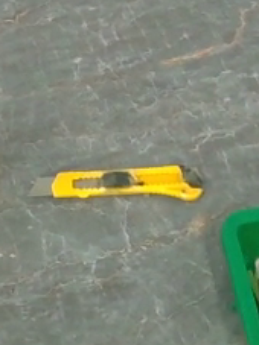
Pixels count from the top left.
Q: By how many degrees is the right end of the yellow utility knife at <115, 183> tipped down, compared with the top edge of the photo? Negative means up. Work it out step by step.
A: Ends: right <201, 179>; left <29, 186>
Result: -2
